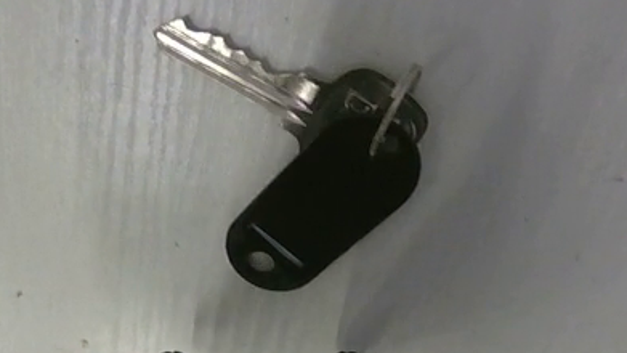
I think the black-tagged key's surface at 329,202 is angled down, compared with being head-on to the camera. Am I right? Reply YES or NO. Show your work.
Normal (right, down, forward): x=-0.12, y=0.40, z=-0.91
Result: YES
